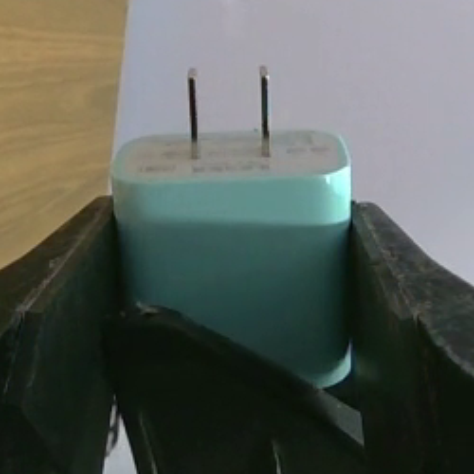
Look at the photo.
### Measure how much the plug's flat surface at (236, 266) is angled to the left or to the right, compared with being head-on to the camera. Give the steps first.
Normal (right, down, forward): [-0.02, 0.42, -0.91]
Result: 1° to the left

